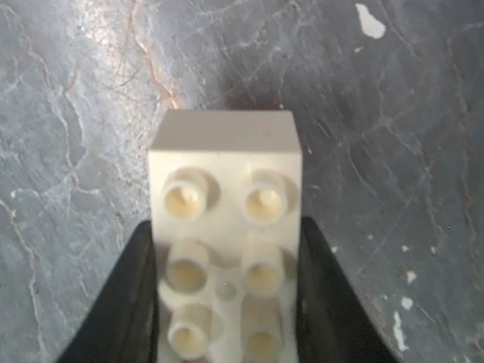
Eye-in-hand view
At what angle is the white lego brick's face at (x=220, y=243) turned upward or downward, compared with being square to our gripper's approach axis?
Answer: 19° up
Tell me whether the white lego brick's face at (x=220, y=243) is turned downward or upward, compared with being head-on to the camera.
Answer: Down
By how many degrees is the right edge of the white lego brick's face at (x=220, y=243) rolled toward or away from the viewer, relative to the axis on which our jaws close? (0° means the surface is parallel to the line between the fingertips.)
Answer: 3° toward
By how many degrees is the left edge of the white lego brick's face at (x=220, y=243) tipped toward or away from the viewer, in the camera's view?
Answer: 5° away
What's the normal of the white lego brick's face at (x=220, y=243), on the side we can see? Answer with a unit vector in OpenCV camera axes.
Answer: [-0.02, 0.47, -0.88]
